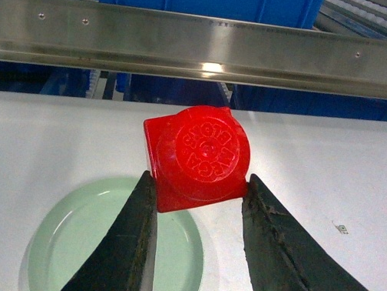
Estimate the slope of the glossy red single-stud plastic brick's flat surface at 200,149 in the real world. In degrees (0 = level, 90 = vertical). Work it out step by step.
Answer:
Normal (right, down, forward): x=0.16, y=-0.34, z=-0.93
Up: x=0.21, y=-0.67, z=-0.71
Result: 23 degrees.
